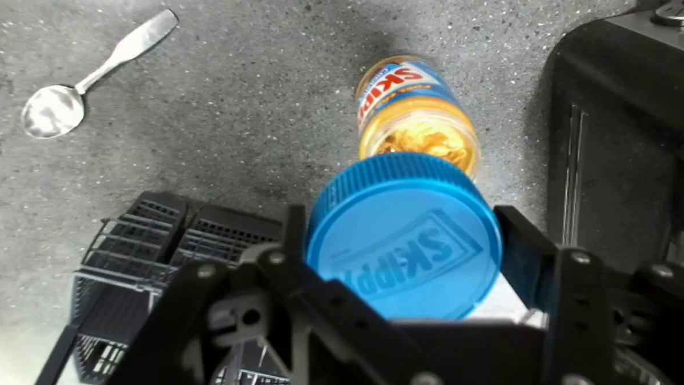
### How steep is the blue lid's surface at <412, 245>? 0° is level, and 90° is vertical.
12 degrees

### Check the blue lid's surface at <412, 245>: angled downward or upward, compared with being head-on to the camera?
down

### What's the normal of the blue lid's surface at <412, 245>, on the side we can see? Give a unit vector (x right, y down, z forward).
x=0.04, y=0.37, z=-0.93

